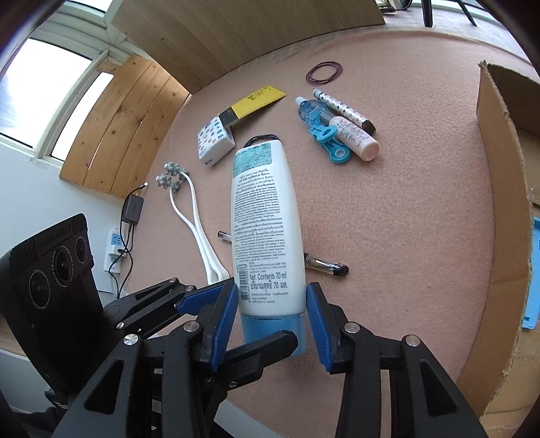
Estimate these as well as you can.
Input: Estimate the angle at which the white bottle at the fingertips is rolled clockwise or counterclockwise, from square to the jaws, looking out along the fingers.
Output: 5° CCW
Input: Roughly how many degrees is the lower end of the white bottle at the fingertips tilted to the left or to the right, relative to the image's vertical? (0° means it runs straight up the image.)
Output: 4° right
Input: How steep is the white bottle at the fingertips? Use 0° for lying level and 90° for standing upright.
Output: 10°
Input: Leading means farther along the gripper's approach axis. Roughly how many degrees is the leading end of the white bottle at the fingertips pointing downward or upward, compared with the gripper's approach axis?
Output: 67° up
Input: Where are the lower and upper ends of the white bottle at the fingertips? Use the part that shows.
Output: (275, 357) and (259, 140)
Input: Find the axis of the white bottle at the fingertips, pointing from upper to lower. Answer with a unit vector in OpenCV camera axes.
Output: [0.08, 0.97, -0.21]
